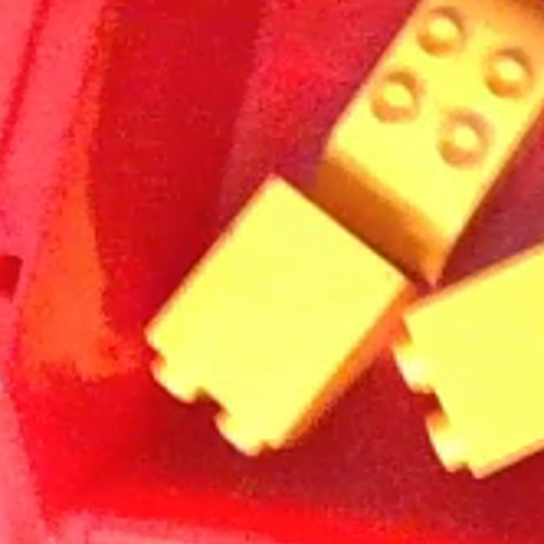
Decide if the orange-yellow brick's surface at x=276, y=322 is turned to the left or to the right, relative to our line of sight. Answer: Left
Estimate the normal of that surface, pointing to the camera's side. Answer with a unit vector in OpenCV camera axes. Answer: x=-0.22, y=-0.12, z=-0.97
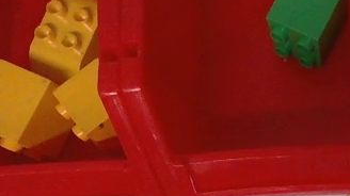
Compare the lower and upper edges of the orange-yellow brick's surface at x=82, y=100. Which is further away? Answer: Upper
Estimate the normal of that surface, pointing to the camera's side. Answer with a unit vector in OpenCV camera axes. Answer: x=-0.39, y=-0.34, z=-0.85
